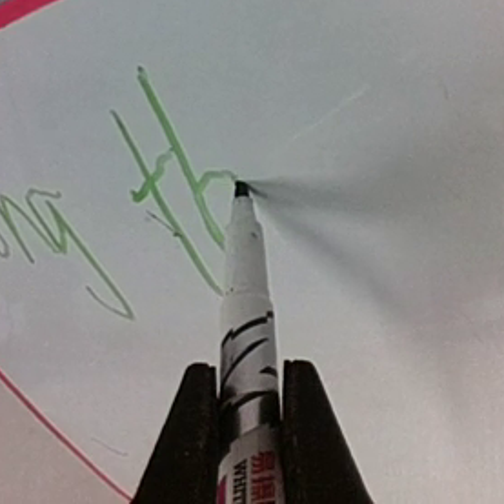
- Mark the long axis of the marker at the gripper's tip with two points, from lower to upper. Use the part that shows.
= (x=251, y=503) and (x=245, y=182)
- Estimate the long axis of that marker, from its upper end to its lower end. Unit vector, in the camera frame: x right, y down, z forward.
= x=0.02, y=0.49, z=-0.87
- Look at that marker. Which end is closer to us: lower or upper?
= the lower end
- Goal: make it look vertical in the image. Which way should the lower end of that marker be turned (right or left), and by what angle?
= turn it left by 1 degree
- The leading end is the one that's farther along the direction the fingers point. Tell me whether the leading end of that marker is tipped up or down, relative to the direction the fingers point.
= down
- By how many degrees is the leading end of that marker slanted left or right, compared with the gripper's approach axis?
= left by 1 degree
